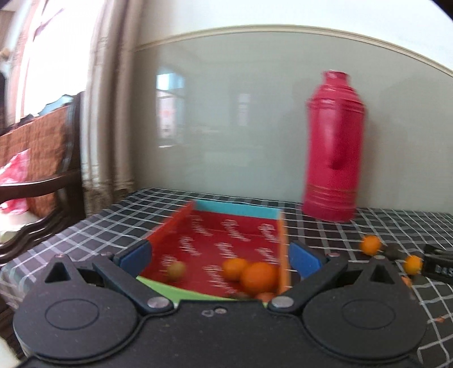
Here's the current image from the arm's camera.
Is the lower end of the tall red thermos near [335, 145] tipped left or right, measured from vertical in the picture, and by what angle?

2 deg left

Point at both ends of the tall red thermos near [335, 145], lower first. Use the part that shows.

[327, 221] and [333, 70]

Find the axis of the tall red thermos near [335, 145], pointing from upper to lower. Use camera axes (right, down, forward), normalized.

x=0.00, y=0.98, z=0.22

